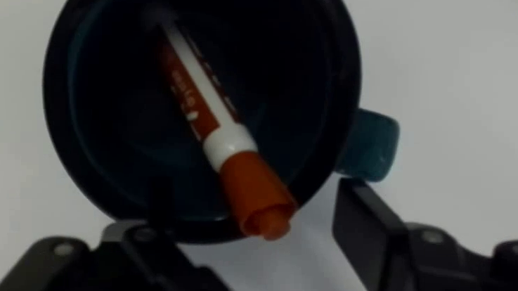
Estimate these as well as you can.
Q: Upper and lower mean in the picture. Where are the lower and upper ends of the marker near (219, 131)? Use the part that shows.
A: (281, 237) and (158, 27)
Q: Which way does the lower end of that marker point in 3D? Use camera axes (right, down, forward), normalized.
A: (0.44, 0.70, -0.56)
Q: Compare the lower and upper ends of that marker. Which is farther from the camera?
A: the upper end
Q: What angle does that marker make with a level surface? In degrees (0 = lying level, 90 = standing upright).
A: 47°
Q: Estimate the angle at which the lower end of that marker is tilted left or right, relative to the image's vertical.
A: right by 30°
